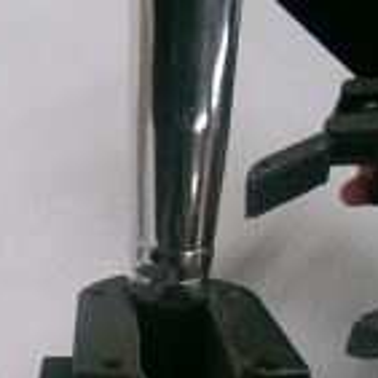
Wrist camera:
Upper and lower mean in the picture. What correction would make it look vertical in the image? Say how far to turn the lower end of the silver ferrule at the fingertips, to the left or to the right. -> turn it right by 4 deg
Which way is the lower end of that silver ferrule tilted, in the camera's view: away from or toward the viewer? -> away
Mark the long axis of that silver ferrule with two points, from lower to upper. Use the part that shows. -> <166, 302> and <189, 1>
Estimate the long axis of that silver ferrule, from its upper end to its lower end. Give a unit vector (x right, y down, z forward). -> (-0.07, 0.96, 0.27)
